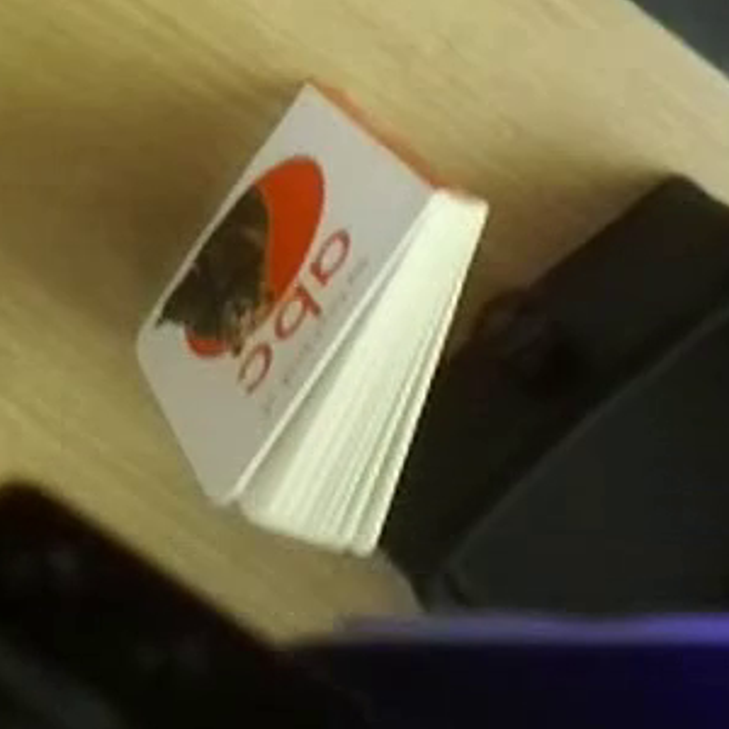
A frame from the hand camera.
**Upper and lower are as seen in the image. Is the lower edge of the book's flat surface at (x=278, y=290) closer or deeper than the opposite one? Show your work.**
Normal (right, down, forward): (-0.77, -0.44, -0.47)
Result: closer

